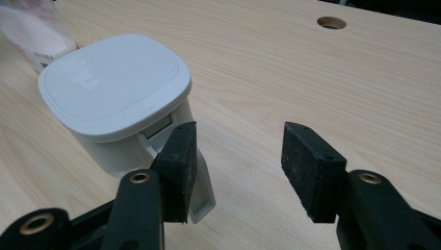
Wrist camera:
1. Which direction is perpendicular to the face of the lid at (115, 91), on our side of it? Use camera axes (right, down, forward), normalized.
[-0.01, -0.63, -0.78]
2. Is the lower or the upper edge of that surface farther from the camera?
the upper edge
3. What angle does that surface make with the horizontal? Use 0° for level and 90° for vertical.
1°
